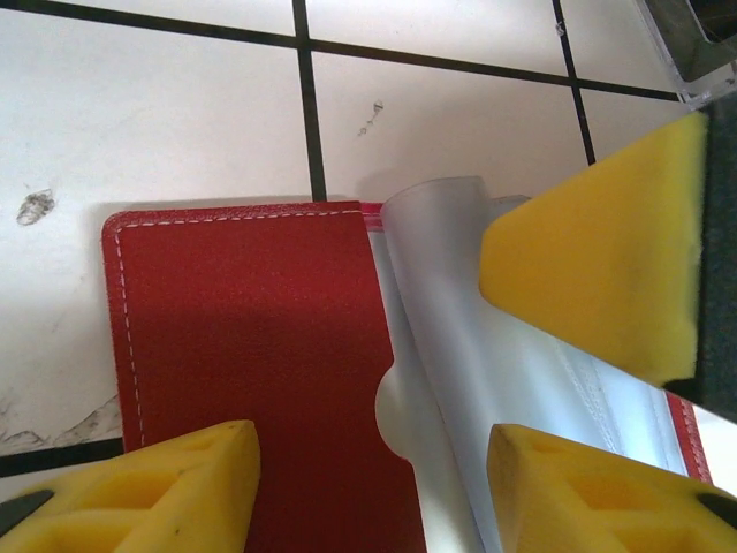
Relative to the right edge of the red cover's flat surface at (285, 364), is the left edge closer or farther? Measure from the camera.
closer

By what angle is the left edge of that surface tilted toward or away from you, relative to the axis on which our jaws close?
19 degrees toward

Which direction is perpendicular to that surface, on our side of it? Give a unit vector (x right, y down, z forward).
[0.33, -0.19, -0.93]

